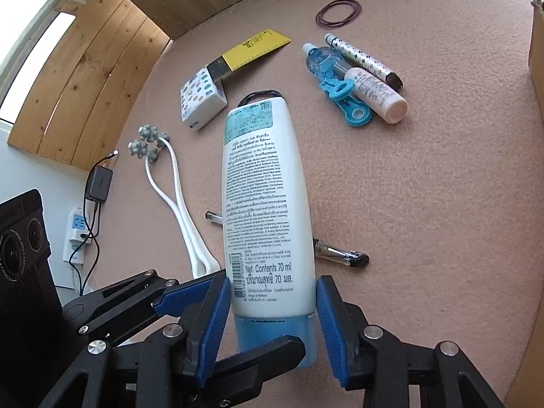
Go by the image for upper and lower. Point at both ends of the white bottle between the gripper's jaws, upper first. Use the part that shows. (257, 98) and (278, 369)
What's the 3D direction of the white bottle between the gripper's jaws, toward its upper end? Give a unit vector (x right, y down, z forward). [-0.08, -0.98, 0.18]
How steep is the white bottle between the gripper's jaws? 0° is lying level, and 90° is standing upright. 10 deg
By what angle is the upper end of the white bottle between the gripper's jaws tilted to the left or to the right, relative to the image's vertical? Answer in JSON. {"direction": "left", "degrees": 4}
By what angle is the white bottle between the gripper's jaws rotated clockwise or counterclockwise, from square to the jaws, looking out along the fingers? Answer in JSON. {"direction": "CCW", "degrees": 5}
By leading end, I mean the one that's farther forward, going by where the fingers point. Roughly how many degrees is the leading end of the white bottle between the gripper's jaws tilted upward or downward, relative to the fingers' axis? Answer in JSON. {"direction": "up", "degrees": 67}
